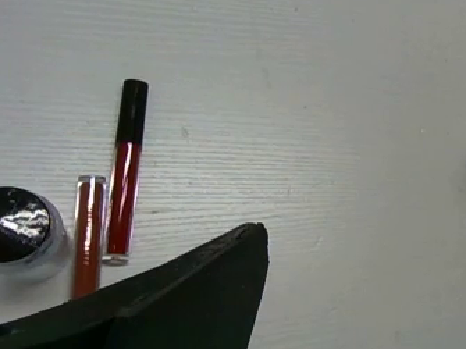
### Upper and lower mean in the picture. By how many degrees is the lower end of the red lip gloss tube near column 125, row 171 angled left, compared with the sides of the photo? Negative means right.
7

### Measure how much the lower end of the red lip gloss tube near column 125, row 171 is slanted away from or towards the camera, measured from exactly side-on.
towards the camera by 11 degrees

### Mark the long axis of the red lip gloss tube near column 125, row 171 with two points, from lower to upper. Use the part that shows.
column 115, row 264 and column 136, row 80

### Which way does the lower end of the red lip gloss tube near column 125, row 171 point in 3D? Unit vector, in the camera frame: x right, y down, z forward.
(-0.07, 0.98, -0.19)

